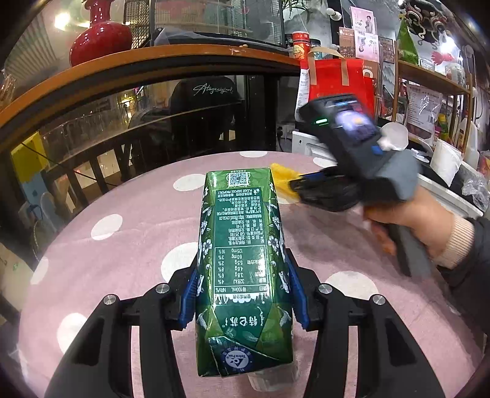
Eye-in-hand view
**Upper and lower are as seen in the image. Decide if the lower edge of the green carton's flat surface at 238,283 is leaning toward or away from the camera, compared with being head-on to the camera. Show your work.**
Normal (right, down, forward): [-0.06, -0.57, -0.82]
Result: Toward

